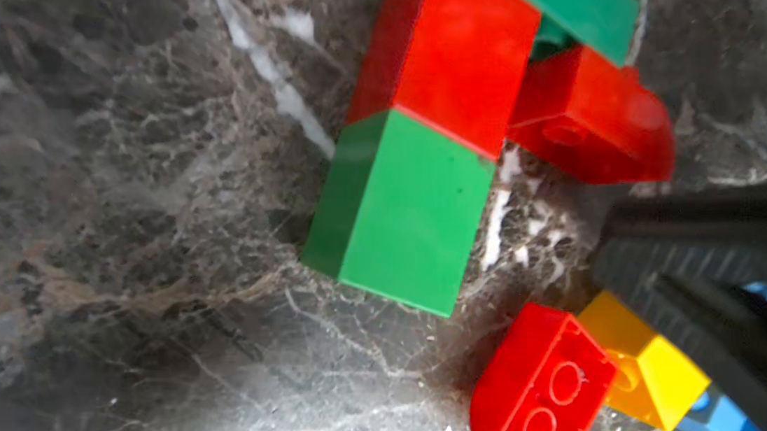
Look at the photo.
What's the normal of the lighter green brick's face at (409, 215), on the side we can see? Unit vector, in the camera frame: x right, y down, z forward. (0.39, 0.01, -0.92)
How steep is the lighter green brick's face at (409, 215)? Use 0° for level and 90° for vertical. 2 degrees
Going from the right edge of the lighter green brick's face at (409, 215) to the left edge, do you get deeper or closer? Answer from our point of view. Closer
